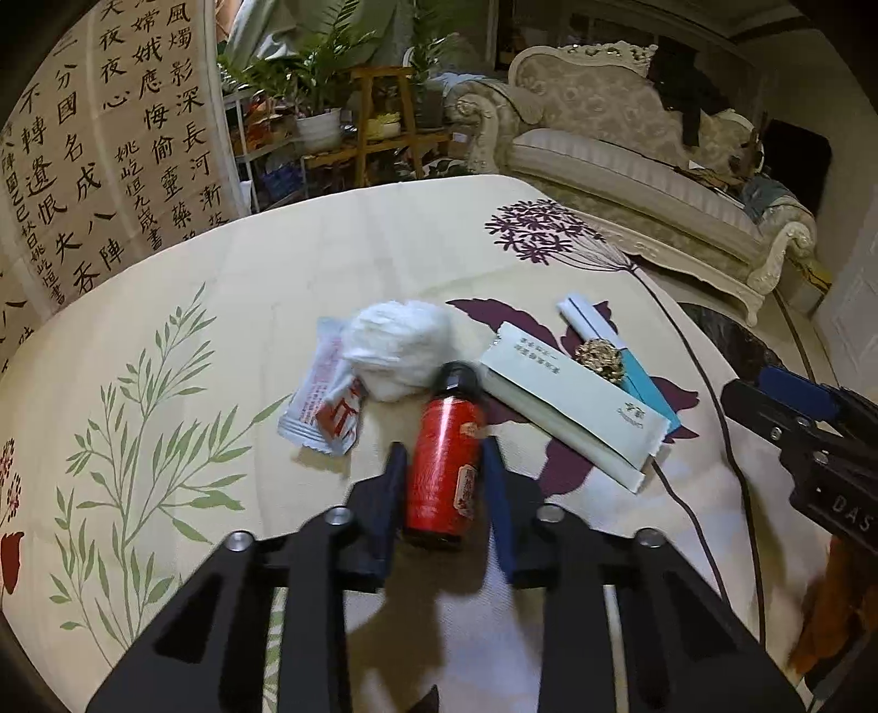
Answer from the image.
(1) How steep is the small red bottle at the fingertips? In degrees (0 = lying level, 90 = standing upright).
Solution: 2 deg
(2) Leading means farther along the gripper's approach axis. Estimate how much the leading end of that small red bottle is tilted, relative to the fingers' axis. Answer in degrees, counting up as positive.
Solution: 38
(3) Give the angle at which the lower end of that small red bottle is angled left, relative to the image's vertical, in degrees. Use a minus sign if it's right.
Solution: 10
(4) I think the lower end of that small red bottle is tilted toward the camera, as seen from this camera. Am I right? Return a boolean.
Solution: True
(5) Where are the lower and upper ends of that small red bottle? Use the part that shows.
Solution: column 432, row 549 and column 463, row 362
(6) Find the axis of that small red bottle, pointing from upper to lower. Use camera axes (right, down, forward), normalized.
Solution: x=-0.17, y=0.77, z=-0.62
